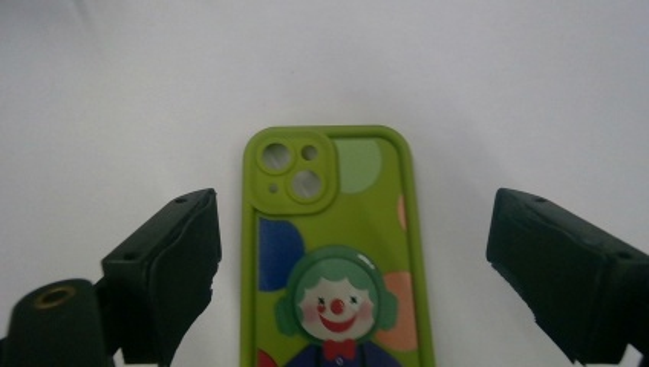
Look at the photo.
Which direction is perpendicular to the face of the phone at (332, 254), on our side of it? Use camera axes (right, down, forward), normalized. (0.06, -0.28, -0.96)
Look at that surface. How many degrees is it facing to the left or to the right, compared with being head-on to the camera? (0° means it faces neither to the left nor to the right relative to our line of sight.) 5° right.
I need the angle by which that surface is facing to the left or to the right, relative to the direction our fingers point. 3° right.
